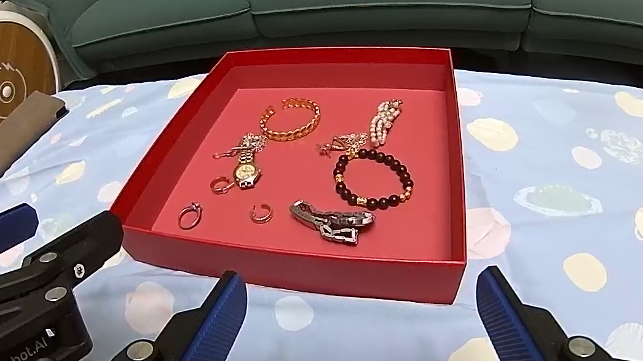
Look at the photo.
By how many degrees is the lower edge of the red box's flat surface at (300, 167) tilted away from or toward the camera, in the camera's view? Toward by 46 degrees
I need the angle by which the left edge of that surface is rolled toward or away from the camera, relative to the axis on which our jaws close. Away by 5 degrees
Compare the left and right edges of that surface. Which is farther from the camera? Left
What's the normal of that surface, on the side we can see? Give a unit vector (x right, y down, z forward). (-0.15, -0.69, -0.71)
